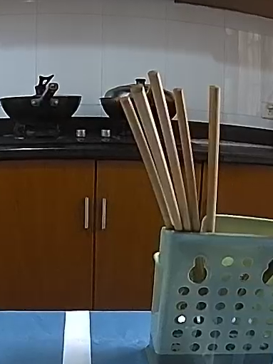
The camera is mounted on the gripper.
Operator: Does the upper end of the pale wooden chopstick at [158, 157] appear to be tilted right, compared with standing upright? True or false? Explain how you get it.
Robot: Ends: upper [134, 84]; lower [180, 230]
Axis, lower to upper (right, down, forward): (-0.28, -0.84, -0.47)
Up: (0.05, -0.99, -0.14)
Result: False
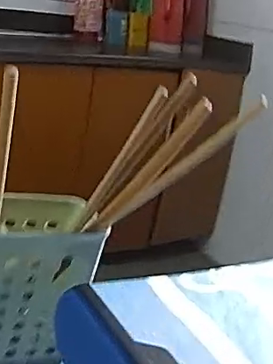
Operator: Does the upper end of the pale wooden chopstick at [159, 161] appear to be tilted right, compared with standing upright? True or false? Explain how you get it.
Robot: Ends: upper [210, 101]; lower [105, 218]
Axis, lower to upper (right, down, forward): (0.69, -0.69, -0.23)
Up: (0.20, -0.94, -0.28)
Result: True
